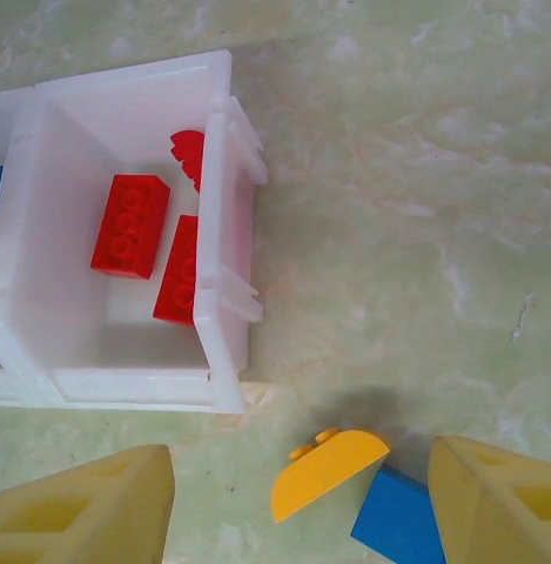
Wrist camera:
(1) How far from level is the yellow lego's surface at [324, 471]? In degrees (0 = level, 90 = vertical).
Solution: 1°
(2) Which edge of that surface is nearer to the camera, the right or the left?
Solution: Right
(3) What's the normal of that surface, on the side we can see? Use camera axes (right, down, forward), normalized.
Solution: [-0.28, -0.24, -0.93]
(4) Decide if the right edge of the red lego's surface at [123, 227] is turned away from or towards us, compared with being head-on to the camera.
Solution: Towards
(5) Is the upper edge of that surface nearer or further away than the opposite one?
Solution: Further away
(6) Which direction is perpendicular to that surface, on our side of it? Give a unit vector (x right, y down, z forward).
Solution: [-0.14, -0.21, -0.97]
